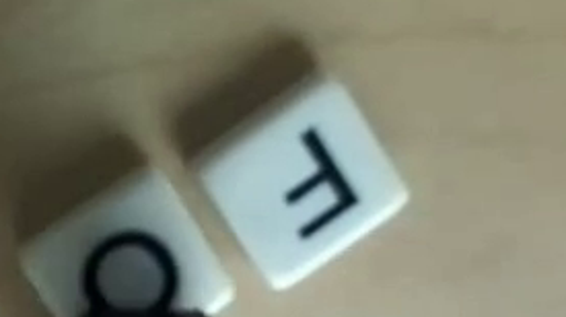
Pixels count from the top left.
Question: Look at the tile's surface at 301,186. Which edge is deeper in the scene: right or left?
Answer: right

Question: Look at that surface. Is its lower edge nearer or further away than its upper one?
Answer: further away

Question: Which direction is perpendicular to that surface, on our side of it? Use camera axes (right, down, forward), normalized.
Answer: (0.34, 0.28, -0.90)

